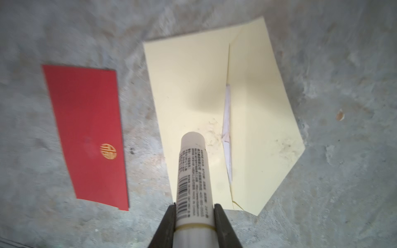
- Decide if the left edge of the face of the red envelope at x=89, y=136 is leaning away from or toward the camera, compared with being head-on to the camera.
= Away.
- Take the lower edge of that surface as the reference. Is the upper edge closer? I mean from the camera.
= Yep.
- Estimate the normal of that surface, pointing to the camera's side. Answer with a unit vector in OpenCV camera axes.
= (-0.15, 0.27, -0.95)
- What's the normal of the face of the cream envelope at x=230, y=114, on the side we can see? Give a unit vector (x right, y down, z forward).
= (-0.13, 0.26, -0.96)
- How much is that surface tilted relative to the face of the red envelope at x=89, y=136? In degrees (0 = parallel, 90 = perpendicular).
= 1°.
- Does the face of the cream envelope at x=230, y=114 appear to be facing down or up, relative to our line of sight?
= Down.
